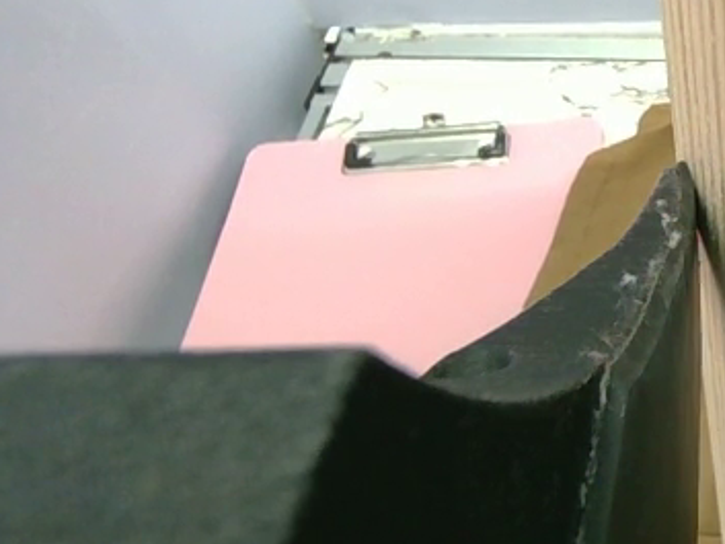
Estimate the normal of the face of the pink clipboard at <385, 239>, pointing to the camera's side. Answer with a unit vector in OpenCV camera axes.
[-0.33, -0.52, -0.79]
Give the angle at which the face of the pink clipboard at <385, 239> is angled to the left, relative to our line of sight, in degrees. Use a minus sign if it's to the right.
22
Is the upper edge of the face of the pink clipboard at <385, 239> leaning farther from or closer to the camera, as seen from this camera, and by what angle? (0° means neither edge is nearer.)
Farther from the camera by 35°
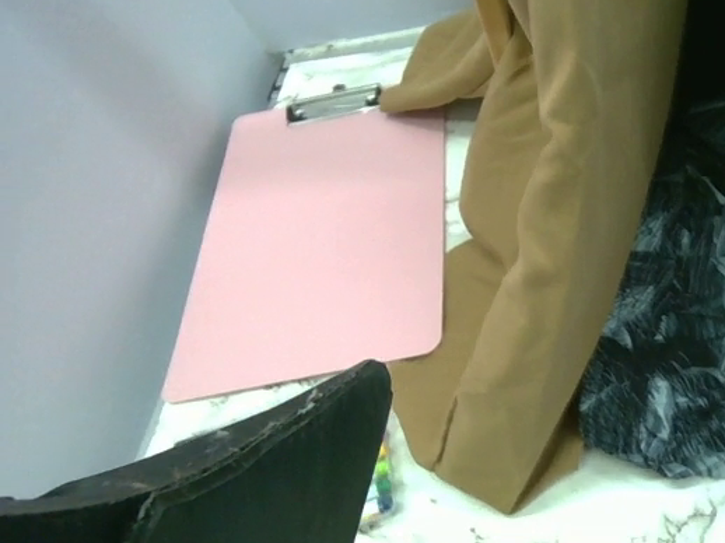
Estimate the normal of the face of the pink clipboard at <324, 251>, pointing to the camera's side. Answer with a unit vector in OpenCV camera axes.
[-0.44, -0.54, -0.72]
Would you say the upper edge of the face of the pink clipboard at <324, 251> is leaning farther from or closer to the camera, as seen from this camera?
Farther from the camera
